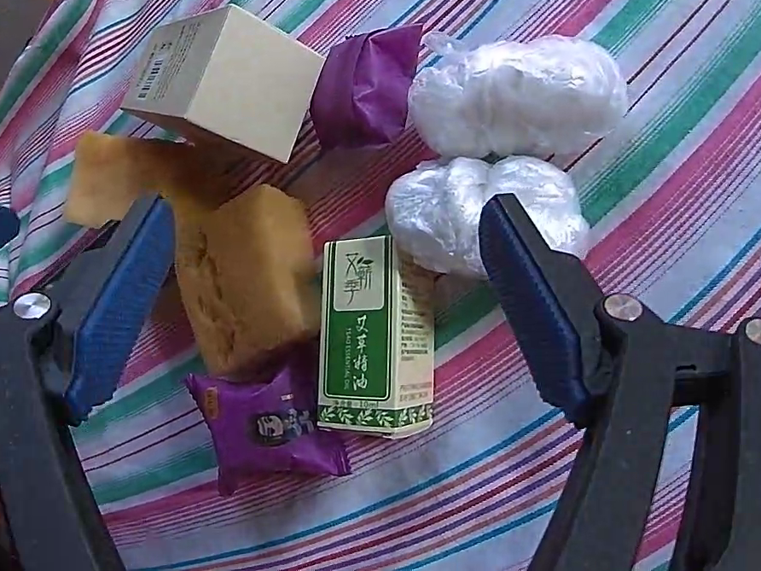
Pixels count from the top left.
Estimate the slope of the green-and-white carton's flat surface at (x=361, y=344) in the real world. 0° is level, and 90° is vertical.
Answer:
2 deg
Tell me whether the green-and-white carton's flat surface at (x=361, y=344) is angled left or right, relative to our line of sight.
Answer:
left
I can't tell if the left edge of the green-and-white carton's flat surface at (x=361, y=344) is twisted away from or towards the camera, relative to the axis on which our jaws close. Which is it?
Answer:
away from the camera
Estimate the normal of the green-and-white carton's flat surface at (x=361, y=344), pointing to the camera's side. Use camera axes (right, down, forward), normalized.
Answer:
(-0.47, -0.12, -0.88)
